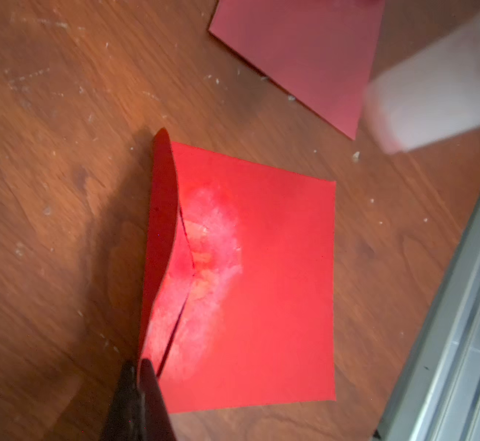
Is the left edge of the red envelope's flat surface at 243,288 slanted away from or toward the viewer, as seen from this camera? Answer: toward
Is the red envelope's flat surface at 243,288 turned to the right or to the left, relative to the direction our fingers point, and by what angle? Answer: 22° right
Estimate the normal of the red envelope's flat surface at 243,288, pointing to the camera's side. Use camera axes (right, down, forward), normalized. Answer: [0.65, -0.10, -0.75]
